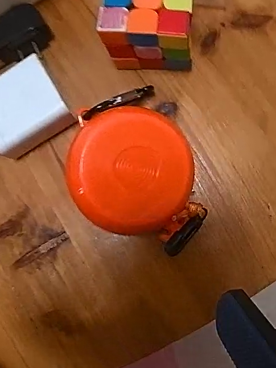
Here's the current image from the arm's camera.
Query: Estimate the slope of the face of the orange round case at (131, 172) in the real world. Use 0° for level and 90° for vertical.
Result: 11°
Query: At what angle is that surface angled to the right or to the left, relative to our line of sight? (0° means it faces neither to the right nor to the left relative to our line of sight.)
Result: To the right by 6°
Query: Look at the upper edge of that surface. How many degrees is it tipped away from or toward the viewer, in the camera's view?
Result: Away from the viewer by 6°
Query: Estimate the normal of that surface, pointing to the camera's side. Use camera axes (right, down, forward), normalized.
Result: x=0.12, y=-0.08, z=-0.99
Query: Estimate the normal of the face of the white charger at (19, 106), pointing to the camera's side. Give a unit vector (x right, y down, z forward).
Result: x=-0.05, y=-0.06, z=-1.00
